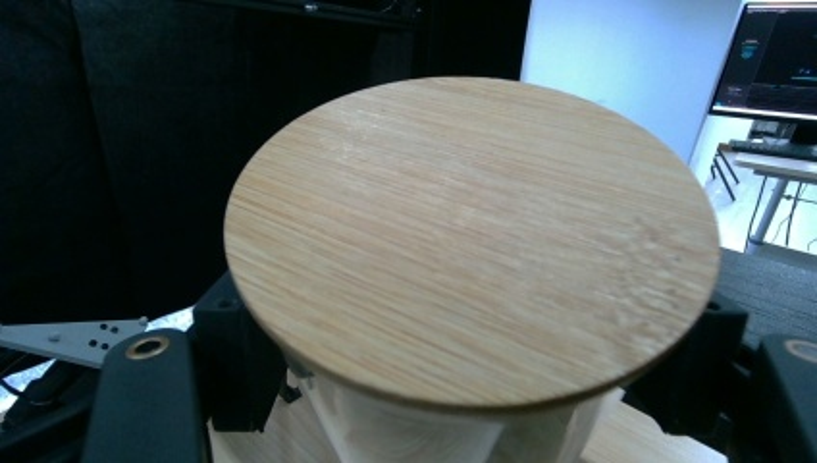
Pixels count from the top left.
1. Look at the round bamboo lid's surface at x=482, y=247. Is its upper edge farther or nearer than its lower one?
farther
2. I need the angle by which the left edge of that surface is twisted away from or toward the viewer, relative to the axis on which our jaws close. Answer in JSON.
{"direction": "away", "degrees": 2}
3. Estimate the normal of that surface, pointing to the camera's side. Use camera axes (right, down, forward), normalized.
x=-0.03, y=-0.69, z=-0.72
